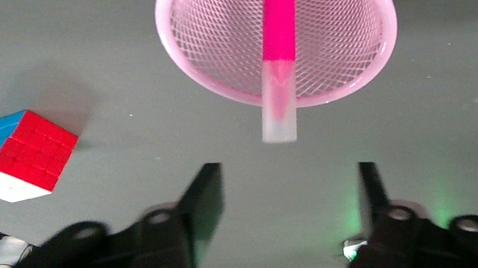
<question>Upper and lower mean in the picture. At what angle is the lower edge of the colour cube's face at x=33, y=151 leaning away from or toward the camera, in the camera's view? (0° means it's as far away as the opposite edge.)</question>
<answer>Toward the camera by 11 degrees</answer>
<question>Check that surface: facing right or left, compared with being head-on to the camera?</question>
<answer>Right</answer>
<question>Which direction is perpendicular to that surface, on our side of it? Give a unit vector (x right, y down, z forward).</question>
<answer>(0.78, -0.21, -0.59)</answer>
